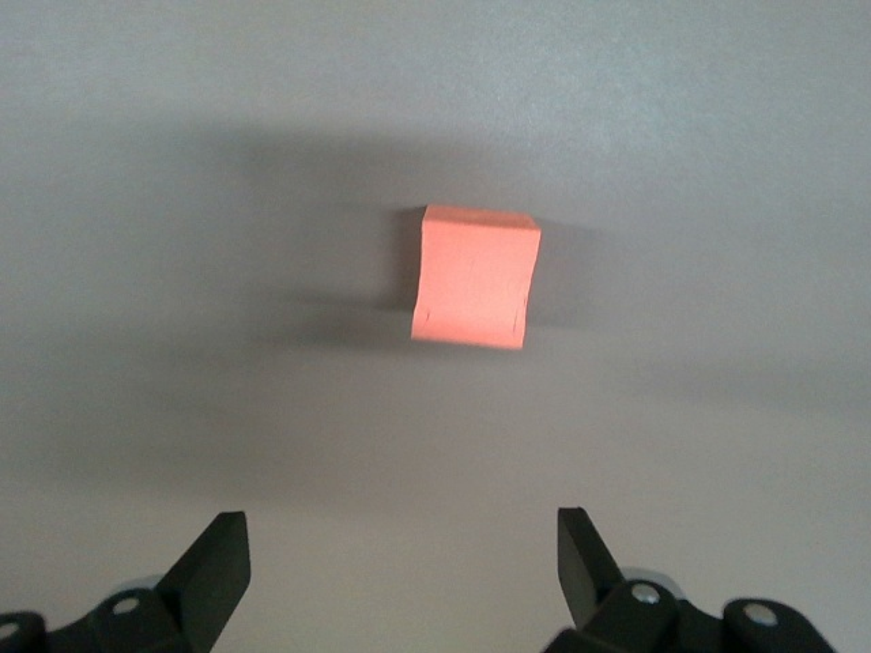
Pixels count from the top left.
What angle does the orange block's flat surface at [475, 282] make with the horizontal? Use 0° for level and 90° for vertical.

5°.

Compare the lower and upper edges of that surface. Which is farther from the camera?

Lower.

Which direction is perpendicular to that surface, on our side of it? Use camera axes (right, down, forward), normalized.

[-0.10, 0.28, -0.95]

